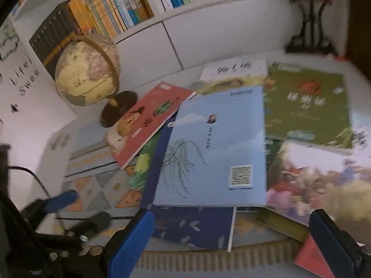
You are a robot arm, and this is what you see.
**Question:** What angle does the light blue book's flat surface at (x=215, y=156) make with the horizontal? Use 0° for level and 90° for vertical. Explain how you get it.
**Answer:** Normal (right, down, forward): [-0.50, -0.57, -0.65]
Up: [-0.39, -0.59, -0.70]
Result: 7°

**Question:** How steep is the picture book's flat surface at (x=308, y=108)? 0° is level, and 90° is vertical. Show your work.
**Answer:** Normal (right, down, forward): [-0.36, -0.65, -0.67]
Up: [-0.39, -0.59, -0.70]
Result: 4°

